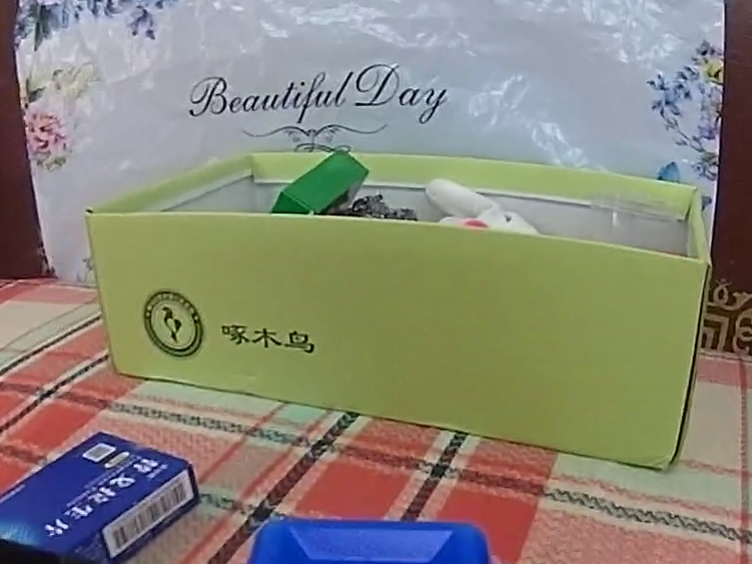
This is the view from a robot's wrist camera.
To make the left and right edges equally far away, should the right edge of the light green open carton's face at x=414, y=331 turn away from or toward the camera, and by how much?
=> Turn it 21 degrees away from the camera
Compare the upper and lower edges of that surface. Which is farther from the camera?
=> Lower
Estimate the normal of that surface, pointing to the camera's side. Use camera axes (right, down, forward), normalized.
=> x=-0.37, y=0.32, z=-0.87
